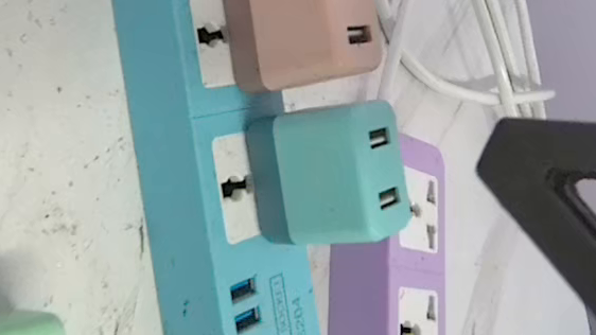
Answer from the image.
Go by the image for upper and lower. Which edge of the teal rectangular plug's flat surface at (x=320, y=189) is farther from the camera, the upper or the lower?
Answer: The lower edge
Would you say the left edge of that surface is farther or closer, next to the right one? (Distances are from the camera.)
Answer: Farther
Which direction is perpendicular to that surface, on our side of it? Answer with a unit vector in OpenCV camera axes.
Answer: x=-0.58, y=0.16, z=-0.80
